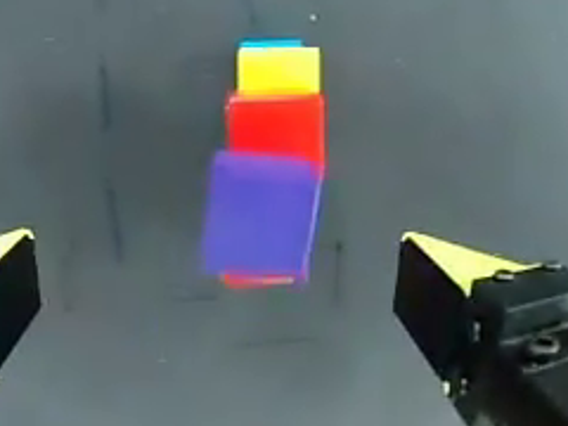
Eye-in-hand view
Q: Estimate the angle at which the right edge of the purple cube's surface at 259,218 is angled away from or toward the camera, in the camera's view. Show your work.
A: Normal (right, down, forward): (0.08, 0.26, -0.96)
Result: 2 deg away from the camera
